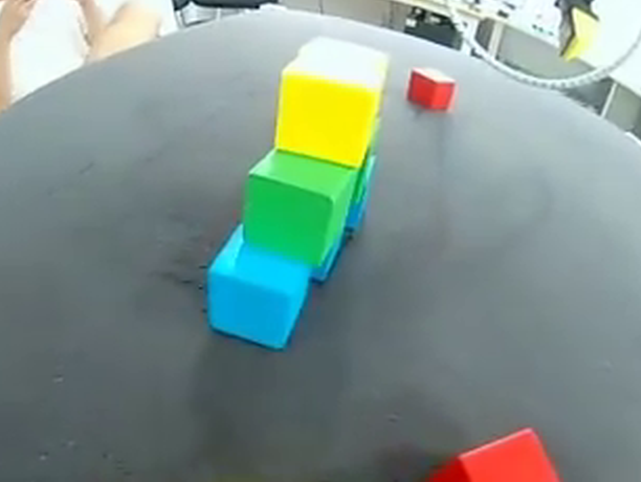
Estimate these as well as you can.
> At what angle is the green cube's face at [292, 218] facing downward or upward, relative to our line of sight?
down by 28°
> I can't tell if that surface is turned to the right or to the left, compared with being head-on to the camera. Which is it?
left
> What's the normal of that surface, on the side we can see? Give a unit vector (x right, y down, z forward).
(-0.27, 0.48, -0.83)
